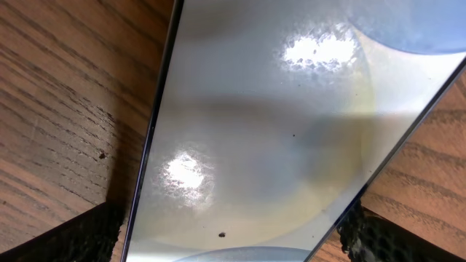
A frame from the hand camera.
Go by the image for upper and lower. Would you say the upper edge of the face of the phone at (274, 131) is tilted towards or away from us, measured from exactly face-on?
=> towards
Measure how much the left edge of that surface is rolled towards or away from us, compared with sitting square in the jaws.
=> 1° towards
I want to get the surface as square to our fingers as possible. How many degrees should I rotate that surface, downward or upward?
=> turn it 1° up
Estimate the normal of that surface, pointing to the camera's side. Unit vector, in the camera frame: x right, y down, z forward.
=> (0.01, 0.46, -0.89)
